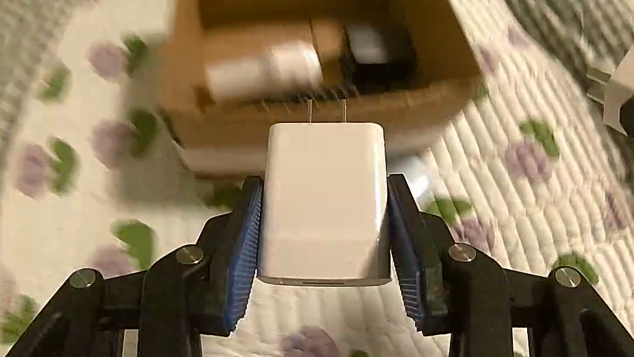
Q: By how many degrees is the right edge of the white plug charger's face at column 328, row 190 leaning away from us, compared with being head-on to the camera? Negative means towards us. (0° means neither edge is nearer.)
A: -2
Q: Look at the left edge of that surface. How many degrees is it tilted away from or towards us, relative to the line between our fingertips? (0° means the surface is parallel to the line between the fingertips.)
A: away by 3 degrees
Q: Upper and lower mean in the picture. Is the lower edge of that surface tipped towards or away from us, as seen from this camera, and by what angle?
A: towards by 20 degrees
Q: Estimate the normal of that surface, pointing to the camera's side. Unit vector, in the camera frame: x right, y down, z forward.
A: x=-0.06, y=-0.38, z=-0.92
